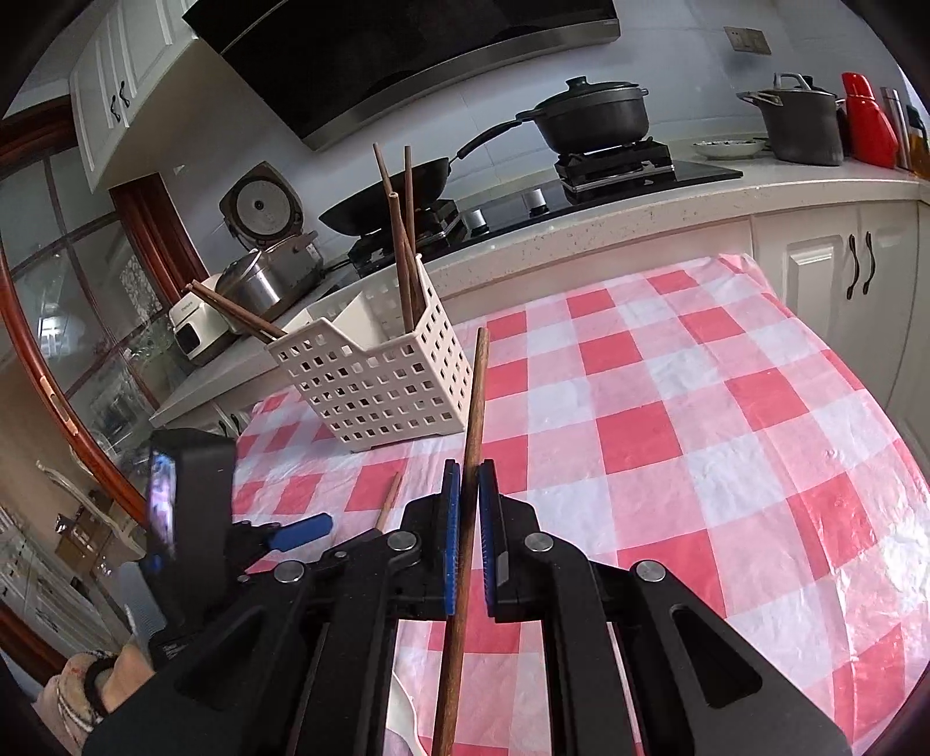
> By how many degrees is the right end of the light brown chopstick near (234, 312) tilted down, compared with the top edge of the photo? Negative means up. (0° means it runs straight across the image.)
32
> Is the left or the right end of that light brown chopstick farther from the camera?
Right.
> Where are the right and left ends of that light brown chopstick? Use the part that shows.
(282, 341) and (188, 282)
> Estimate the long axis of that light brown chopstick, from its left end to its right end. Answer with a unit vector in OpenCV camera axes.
[0.52, 0.41, 0.75]
